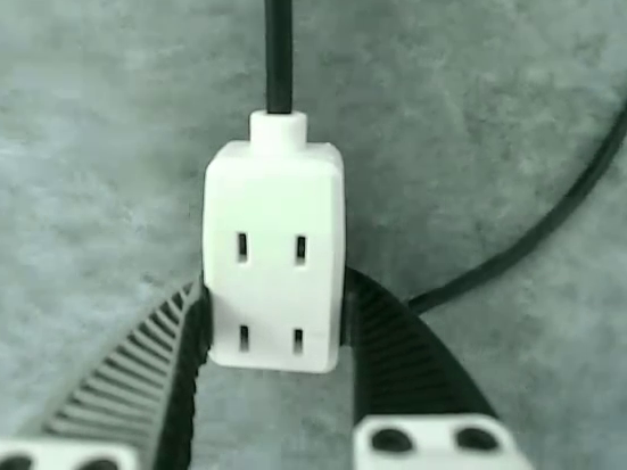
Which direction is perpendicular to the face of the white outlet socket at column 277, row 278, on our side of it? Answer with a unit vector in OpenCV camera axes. x=-0.05, y=0.31, z=-0.95
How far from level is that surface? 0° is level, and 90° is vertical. 9 degrees
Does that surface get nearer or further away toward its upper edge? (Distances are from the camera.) Nearer
